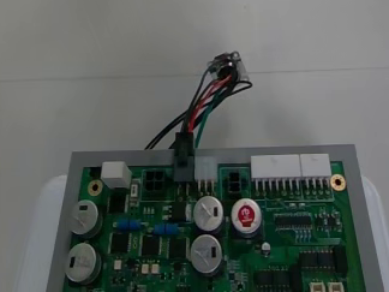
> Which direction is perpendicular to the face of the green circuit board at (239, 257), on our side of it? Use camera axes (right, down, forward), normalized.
[-0.11, -0.29, -0.95]
